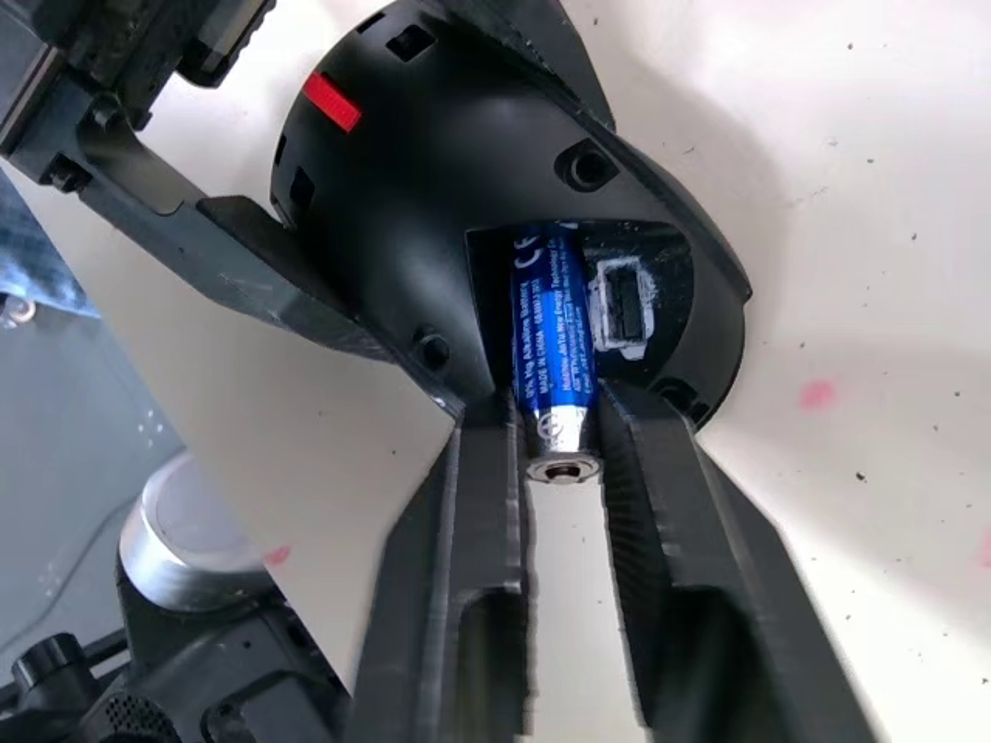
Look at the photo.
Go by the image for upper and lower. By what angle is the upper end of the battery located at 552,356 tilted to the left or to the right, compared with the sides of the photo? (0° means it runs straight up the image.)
left by 5 deg
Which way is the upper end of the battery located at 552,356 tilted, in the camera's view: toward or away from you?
away
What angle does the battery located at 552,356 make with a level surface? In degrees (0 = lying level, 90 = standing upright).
19 deg
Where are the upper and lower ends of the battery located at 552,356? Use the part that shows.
541,228 and 563,483
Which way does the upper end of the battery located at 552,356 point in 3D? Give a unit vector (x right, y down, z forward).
[-0.04, -0.92, 0.38]
